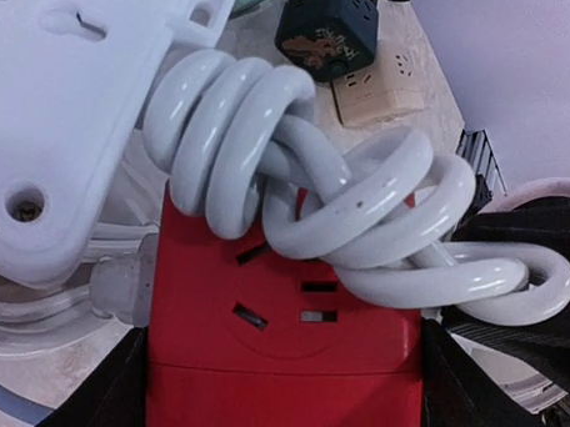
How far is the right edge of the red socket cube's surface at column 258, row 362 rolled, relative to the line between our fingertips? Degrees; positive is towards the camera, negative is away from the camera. 1
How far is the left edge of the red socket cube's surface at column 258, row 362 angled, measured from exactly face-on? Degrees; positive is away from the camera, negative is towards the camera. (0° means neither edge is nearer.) 4
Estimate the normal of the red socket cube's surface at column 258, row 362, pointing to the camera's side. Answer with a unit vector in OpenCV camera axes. (-0.01, -0.22, -0.98)
